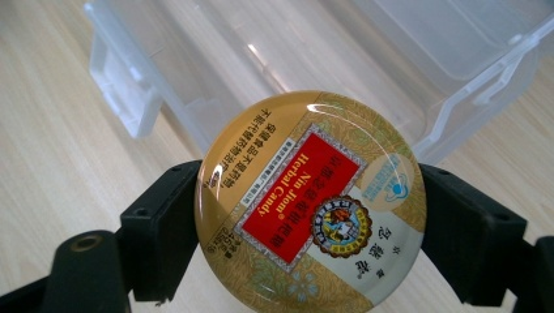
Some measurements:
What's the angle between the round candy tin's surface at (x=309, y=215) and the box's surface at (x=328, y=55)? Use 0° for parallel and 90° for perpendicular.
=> 8 degrees
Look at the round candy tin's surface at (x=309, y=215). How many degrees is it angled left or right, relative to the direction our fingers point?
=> Left by 1 degree
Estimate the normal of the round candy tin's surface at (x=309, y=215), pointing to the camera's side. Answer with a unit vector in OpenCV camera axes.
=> (0.00, -0.13, -0.99)
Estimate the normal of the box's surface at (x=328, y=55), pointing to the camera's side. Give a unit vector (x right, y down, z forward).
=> (0.03, -0.25, -0.97)
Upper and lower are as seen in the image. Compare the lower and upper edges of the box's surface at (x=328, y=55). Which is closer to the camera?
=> Lower
